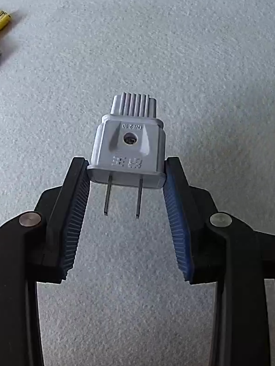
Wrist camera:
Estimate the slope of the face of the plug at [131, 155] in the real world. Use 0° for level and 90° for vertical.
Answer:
15°
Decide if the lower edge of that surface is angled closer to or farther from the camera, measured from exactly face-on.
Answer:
closer
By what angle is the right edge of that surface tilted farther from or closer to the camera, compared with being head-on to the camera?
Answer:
3° farther
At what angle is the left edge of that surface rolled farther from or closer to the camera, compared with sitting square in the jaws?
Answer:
1° closer
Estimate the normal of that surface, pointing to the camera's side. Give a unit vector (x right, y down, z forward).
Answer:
x=0.07, y=-0.29, z=-0.95
